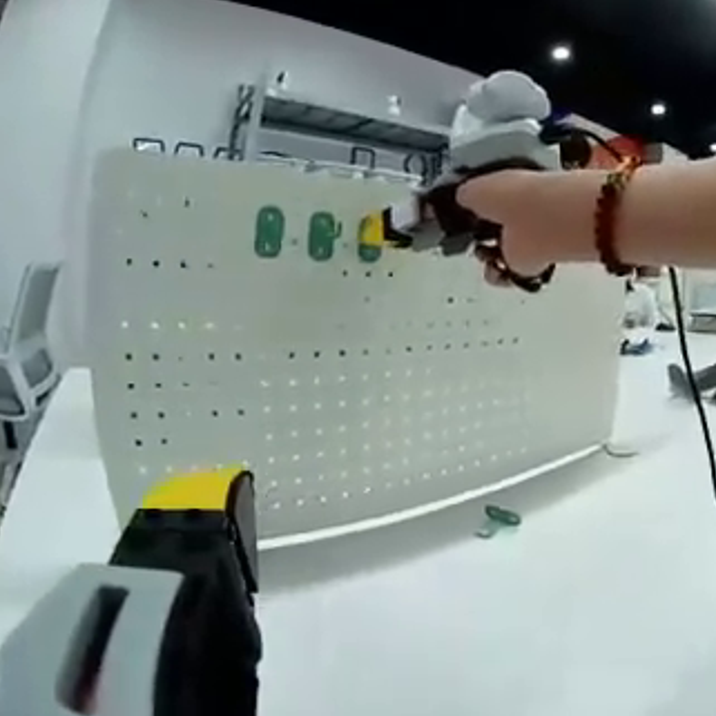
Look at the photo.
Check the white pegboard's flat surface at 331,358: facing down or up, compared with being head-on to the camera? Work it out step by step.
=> Normal (right, down, forward): (0.42, 0.21, -0.88)
Result: down
